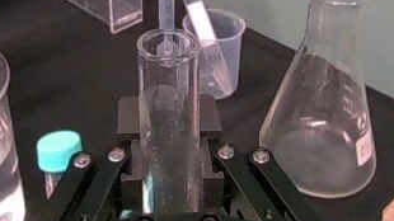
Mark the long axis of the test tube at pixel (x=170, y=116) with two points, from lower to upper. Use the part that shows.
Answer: (x=170, y=213) and (x=170, y=29)
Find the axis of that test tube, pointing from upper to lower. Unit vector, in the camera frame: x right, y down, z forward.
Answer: x=-0.02, y=0.89, z=0.45
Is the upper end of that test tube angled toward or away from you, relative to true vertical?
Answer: away
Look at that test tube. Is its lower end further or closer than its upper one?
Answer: further
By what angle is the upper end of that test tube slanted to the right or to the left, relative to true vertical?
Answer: 0°
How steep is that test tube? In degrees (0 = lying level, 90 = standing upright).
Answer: 76°
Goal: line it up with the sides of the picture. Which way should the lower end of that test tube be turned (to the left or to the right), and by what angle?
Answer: 0°
